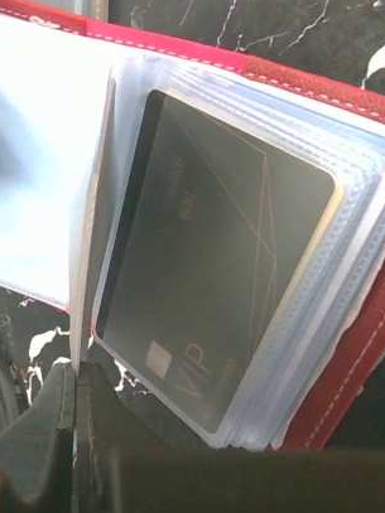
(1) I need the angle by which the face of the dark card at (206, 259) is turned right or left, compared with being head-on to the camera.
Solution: 35° left.
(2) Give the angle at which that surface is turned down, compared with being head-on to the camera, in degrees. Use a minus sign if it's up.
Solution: 13
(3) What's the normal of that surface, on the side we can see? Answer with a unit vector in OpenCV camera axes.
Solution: [-0.58, 0.19, -0.79]
